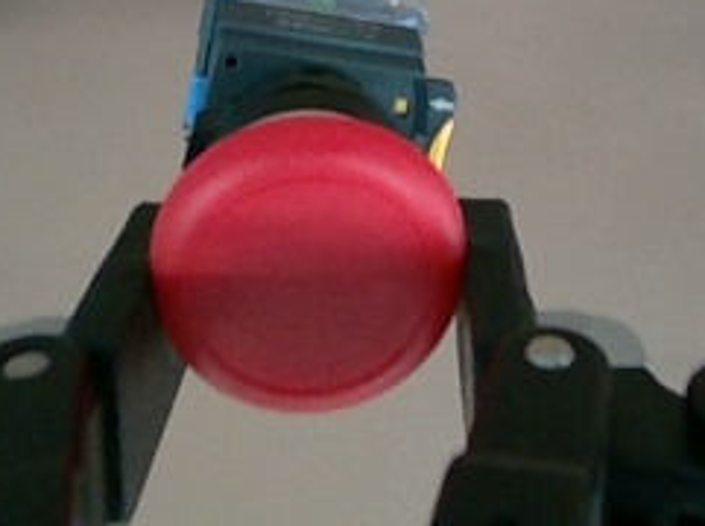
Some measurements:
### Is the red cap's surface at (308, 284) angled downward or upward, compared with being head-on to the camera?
down

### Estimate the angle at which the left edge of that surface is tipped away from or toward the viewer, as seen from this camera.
toward by 1°

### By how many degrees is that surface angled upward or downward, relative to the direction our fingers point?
down by 3°

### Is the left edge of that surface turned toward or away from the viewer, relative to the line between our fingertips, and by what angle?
toward by 4°

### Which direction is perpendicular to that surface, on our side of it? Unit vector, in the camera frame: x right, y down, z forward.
[0.04, 0.48, -0.87]

